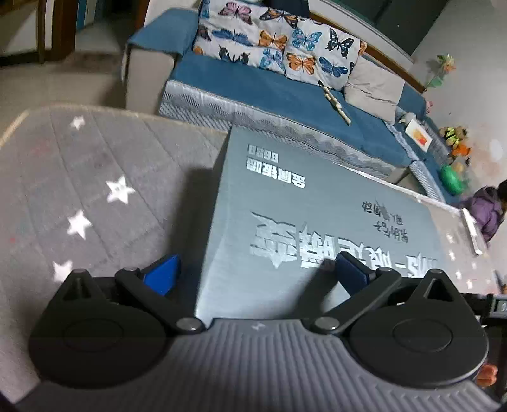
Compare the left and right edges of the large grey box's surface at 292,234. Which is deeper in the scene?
right
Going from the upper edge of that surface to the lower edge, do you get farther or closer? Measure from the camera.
closer
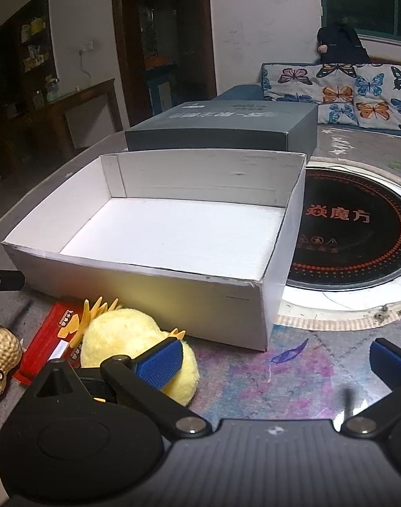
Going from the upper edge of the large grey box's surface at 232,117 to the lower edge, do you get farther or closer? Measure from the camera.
closer
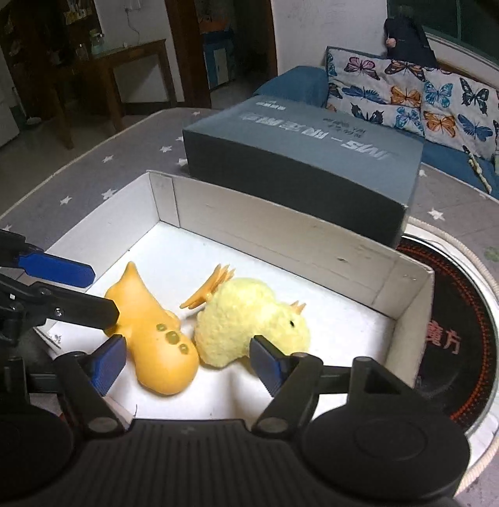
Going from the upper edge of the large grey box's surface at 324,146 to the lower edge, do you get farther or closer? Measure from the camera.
closer
